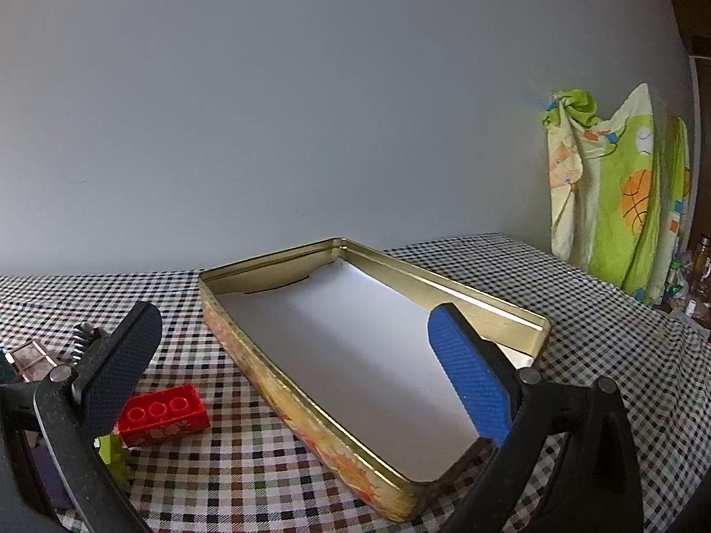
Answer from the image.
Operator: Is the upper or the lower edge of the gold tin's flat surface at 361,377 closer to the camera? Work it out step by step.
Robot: Normal (right, down, forward): (0.04, -0.91, -0.42)
Result: the lower edge
